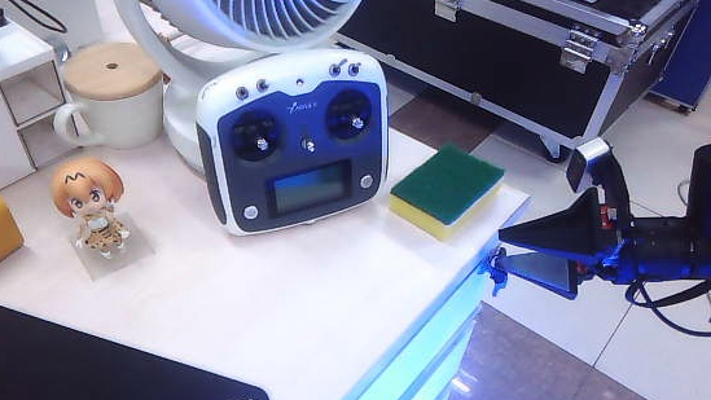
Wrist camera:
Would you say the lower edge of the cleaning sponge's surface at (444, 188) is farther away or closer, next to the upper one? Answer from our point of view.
closer
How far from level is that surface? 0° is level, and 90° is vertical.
1°
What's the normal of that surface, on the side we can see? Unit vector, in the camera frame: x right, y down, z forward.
[0.07, -0.72, -0.69]
